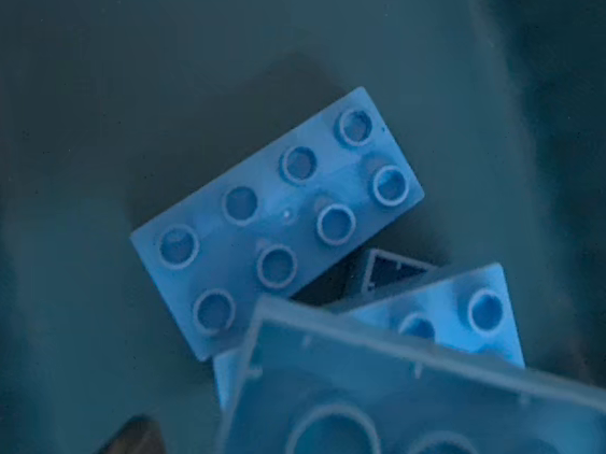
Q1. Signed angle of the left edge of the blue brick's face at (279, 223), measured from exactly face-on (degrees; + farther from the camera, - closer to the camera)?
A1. -5

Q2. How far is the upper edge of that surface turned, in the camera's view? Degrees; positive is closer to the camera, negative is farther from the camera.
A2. 0

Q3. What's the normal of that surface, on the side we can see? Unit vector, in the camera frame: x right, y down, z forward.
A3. (0.12, 0.01, -0.99)

